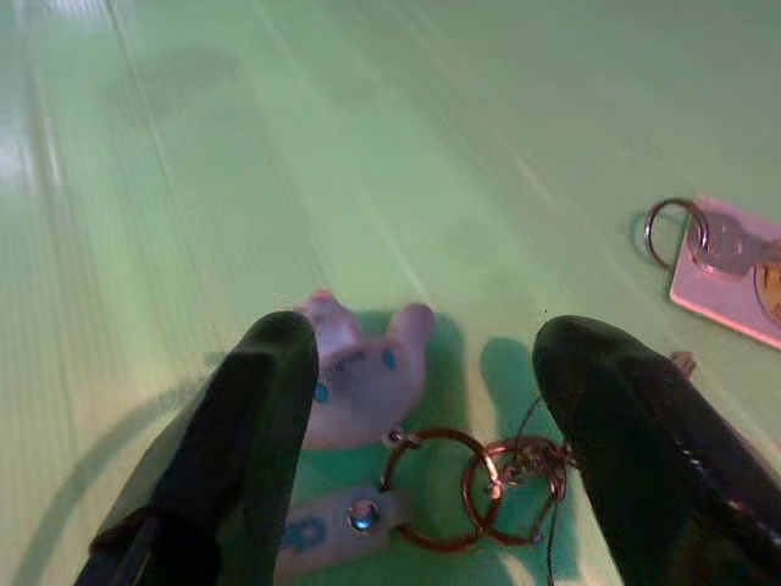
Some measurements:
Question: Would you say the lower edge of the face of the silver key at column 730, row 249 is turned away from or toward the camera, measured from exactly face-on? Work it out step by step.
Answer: Normal (right, down, forward): [-0.02, -0.53, -0.85]
Result: Toward the camera

